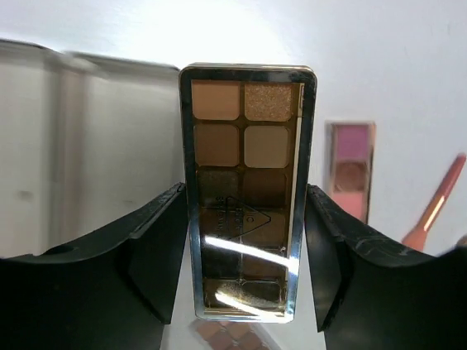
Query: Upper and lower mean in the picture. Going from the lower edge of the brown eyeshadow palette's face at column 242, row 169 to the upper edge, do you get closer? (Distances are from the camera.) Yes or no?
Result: Yes
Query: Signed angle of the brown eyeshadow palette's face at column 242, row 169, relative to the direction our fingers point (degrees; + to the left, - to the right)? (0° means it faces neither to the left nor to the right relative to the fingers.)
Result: 0
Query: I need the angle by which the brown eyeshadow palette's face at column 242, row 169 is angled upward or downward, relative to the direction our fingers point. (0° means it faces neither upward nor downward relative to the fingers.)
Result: Up by 30 degrees
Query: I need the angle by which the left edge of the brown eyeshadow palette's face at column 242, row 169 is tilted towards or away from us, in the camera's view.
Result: Away by 3 degrees
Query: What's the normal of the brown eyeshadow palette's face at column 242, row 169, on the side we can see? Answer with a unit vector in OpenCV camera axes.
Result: [-0.08, 0.42, -0.91]
